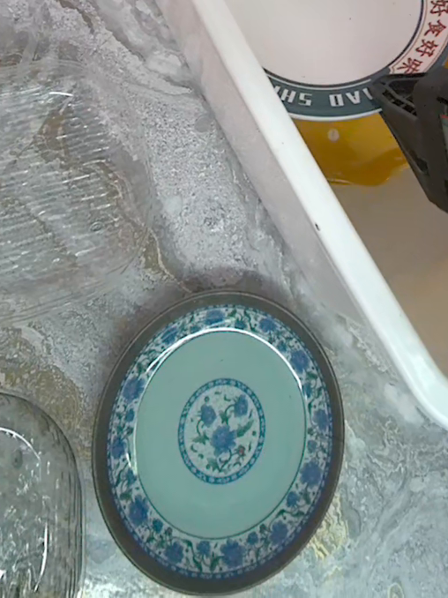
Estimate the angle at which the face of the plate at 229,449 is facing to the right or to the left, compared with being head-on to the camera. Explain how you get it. Normal (right, down, forward): (0.14, 0.08, -0.99)
Result: 9 deg right
